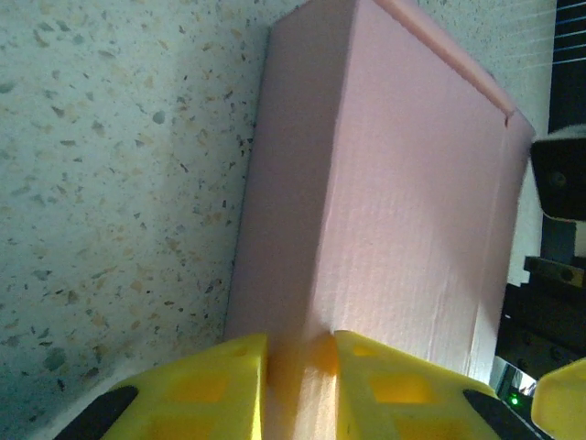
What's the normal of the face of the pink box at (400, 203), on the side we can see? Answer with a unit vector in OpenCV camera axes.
(0.64, 0.08, -0.77)
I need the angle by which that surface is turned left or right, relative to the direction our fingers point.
43 degrees right
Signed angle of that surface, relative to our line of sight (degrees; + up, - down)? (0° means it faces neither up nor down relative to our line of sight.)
-5
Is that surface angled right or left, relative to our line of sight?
right
